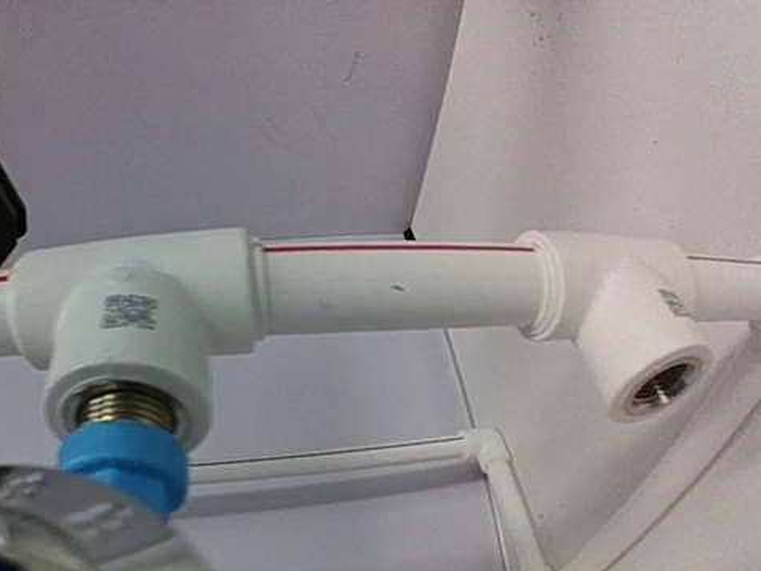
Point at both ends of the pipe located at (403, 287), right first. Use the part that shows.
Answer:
(542, 288) and (264, 289)
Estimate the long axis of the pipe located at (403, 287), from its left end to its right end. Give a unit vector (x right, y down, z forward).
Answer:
x=0.95, y=-0.01, z=0.31
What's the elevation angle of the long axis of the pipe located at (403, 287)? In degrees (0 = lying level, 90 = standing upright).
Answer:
85 deg.
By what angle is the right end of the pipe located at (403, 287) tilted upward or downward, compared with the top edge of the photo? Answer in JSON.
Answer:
{"direction": "none", "degrees": 0}
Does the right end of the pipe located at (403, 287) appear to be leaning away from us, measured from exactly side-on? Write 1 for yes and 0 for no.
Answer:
1
